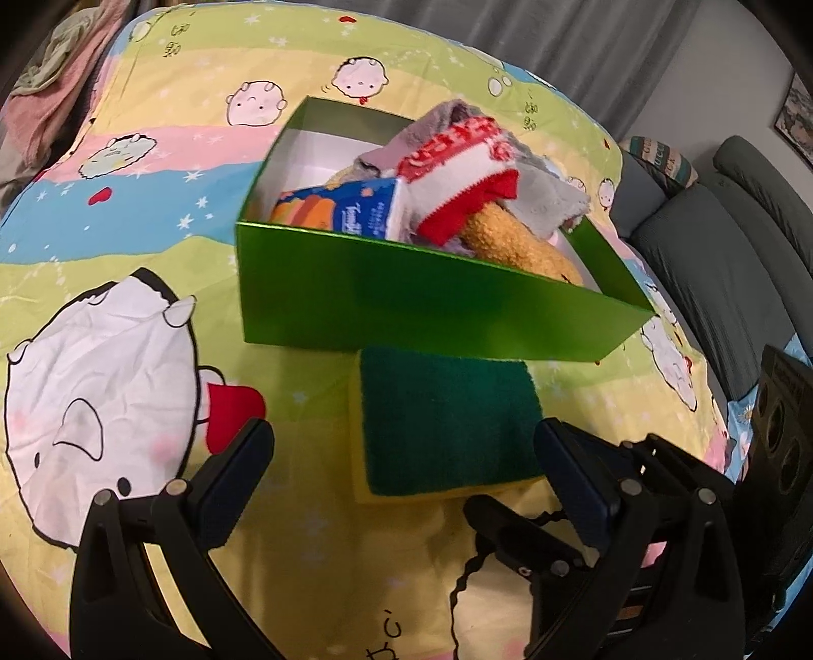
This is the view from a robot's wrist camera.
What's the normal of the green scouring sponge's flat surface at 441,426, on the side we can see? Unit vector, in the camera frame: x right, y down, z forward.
(0.36, -0.56, -0.74)
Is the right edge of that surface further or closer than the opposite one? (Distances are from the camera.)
Further
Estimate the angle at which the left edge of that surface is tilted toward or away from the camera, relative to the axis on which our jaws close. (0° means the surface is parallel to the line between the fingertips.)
20 degrees toward the camera
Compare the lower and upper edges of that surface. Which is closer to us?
The lower edge
